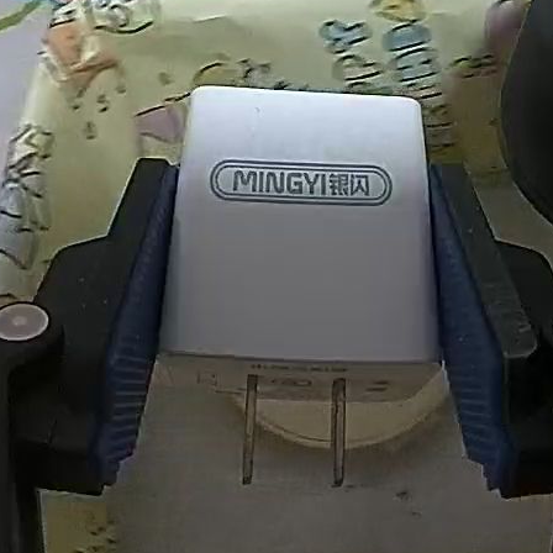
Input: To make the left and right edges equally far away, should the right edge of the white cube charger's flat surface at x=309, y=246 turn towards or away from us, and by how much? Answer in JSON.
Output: {"turn": "towards", "degrees": 5}
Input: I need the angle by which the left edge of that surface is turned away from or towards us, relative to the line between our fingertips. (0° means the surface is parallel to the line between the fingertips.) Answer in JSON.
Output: {"direction": "towards", "degrees": 2}
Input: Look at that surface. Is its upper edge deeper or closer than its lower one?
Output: deeper
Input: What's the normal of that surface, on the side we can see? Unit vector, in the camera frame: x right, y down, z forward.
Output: [0.04, -0.31, -0.95]
